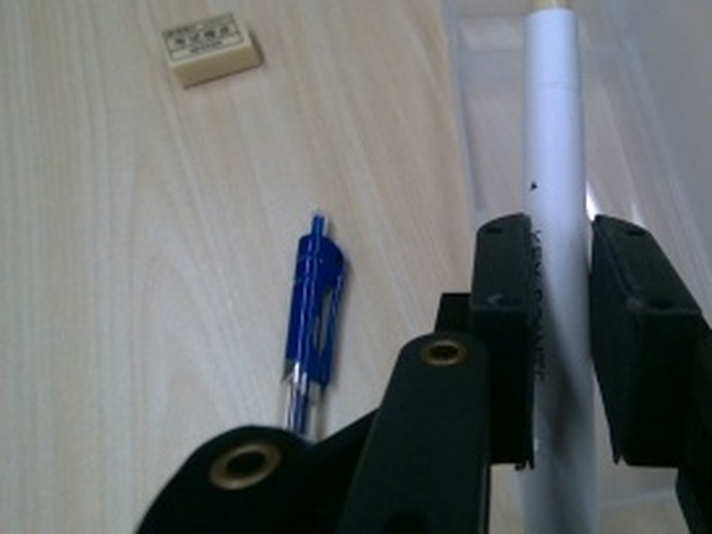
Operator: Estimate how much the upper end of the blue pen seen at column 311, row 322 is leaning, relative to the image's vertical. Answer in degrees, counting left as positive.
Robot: -6
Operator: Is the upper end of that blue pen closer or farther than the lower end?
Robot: Farther.
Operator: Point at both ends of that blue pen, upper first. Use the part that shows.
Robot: column 323, row 216 and column 299, row 435
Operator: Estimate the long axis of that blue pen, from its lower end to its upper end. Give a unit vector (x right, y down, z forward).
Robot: x=0.06, y=-0.93, z=0.35
